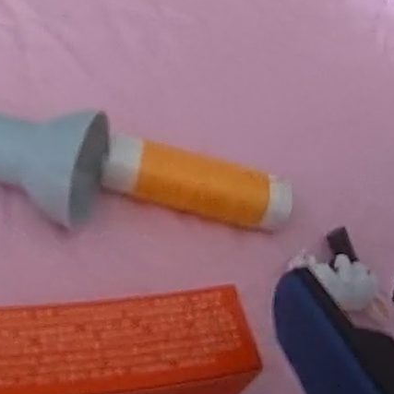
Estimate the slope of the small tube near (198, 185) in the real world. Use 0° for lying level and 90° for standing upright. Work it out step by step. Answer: Ends: left (105, 161); right (290, 210)
Axis, right to left (right, down, forward): [-0.95, -0.25, -0.18]
Up: [0.27, -0.54, -0.80]
Result: 1°
